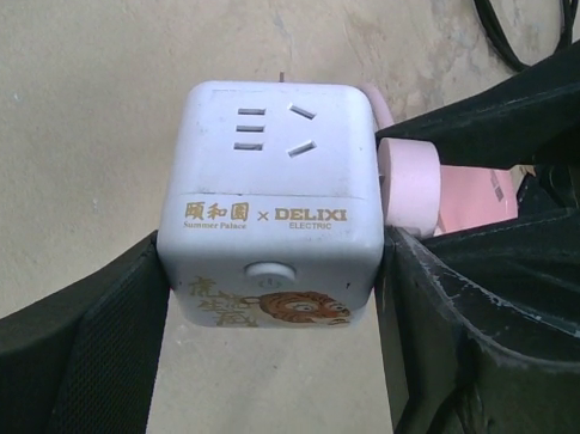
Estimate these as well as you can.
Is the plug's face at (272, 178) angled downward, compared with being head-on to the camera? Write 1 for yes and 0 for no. 0
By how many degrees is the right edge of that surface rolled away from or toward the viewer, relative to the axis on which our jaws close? 2° away
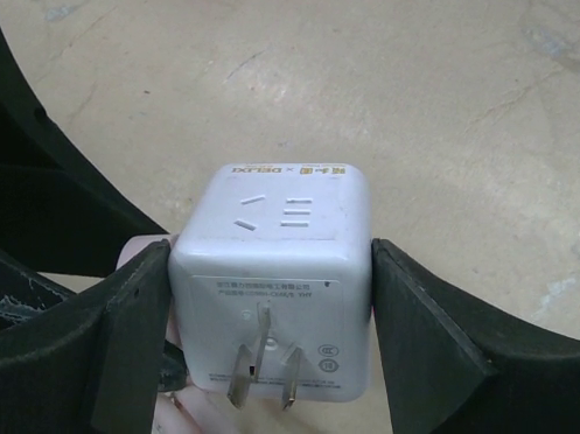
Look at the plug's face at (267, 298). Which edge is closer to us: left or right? Right
